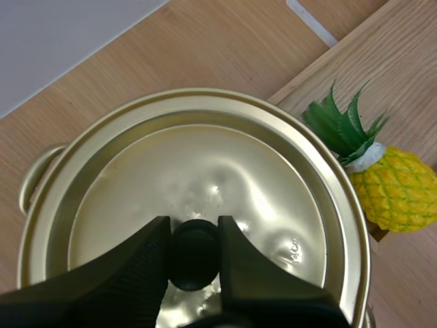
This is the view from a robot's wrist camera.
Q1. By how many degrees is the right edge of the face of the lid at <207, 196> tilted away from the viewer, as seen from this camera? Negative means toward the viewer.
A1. -3

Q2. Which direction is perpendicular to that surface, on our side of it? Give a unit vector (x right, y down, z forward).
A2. (-0.02, -0.11, -0.99)

